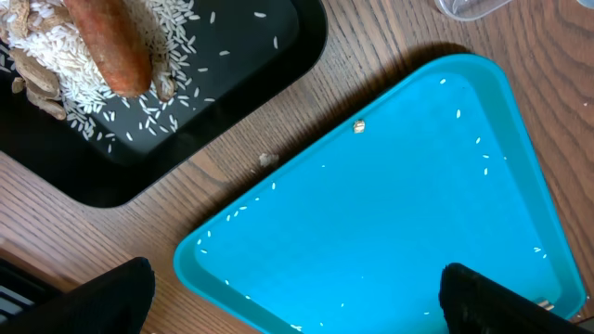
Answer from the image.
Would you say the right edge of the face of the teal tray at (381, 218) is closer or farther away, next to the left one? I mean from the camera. farther away
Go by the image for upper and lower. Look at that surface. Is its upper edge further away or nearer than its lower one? nearer
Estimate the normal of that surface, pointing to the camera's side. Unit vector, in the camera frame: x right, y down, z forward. (0.10, 0.50, -0.86)
